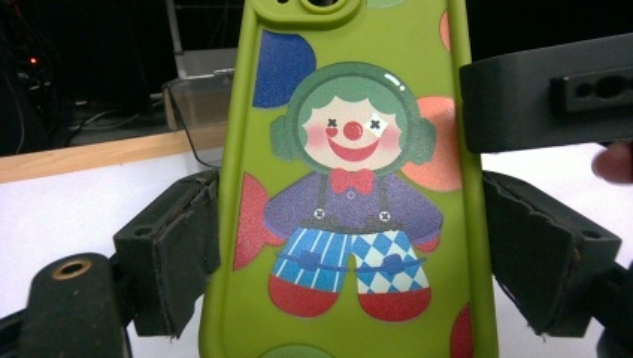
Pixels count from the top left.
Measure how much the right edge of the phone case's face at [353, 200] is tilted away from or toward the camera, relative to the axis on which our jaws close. 7 degrees toward
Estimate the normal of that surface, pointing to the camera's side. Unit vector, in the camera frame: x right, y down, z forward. (-0.12, -0.18, -0.98)
